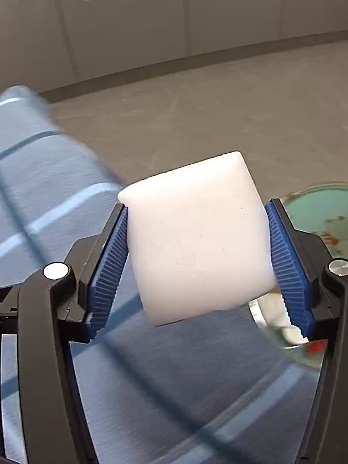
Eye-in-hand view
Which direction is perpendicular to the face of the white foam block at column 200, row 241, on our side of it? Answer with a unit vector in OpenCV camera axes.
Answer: x=-0.07, y=-0.12, z=-0.99
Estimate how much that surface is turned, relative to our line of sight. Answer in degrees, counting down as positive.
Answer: -5
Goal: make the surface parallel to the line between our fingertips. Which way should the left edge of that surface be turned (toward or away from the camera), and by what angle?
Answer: turn it 1 degree toward the camera
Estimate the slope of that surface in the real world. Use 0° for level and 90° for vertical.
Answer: 21 degrees
